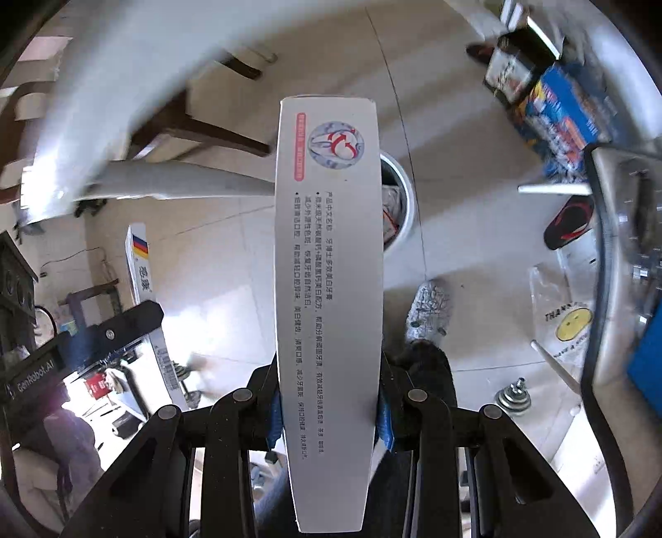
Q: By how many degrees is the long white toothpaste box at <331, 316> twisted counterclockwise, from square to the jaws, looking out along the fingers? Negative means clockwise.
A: 0
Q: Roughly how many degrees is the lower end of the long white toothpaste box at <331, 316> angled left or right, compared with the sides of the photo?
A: 0 degrees
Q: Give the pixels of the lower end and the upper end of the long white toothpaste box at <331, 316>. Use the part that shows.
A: <329, 533> and <331, 95>
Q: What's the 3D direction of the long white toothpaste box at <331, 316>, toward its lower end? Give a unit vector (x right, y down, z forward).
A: (0.00, 1.00, 0.05)
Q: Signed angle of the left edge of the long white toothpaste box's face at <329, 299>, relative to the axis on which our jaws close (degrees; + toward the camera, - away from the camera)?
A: 4
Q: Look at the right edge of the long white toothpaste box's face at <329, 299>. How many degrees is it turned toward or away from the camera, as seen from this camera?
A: away by 5 degrees
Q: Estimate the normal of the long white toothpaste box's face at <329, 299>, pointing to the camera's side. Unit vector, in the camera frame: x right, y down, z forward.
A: (0.09, 0.05, -1.00)
